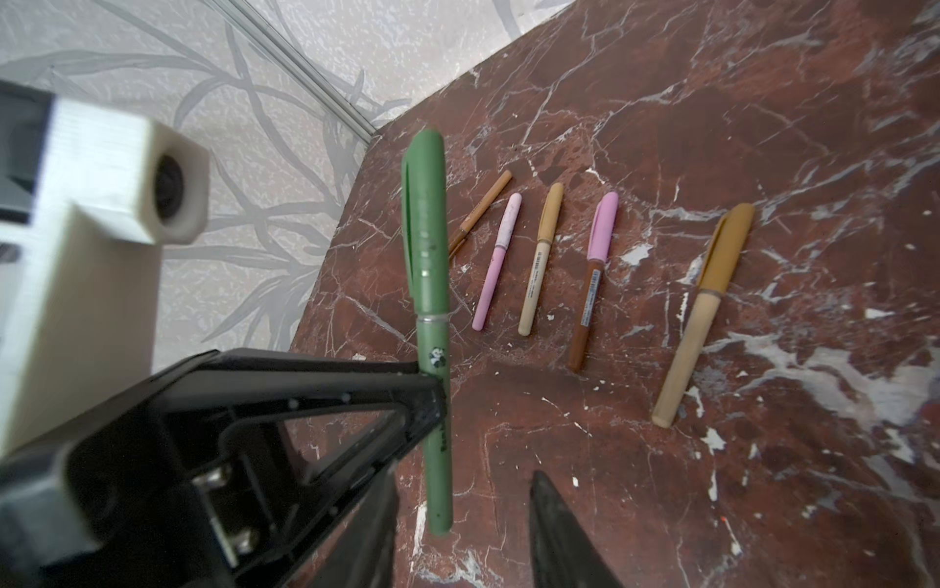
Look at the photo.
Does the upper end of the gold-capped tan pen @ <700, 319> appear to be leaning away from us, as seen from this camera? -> Yes.
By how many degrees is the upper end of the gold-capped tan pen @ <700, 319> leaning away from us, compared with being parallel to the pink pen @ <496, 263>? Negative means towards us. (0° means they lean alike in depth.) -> 0
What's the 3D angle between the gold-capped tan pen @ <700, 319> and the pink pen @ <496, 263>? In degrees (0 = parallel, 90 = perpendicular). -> 10 deg.
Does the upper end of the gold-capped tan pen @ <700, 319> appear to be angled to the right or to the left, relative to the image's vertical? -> To the right.
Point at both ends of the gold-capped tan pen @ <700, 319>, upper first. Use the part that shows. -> <743, 202> and <660, 426>
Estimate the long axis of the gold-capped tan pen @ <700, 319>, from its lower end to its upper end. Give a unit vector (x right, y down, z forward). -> x=0.44, y=-0.89, z=0.14
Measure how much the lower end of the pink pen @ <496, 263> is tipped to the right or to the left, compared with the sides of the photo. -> 16 deg to the left.
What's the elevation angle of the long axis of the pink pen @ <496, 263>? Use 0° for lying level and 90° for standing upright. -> 2 deg.
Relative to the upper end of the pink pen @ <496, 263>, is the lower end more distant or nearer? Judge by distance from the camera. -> Nearer.
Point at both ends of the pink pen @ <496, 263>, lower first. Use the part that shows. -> <476, 330> and <517, 192>
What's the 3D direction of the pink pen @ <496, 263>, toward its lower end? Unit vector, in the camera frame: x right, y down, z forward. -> x=-0.30, y=0.92, z=-0.23
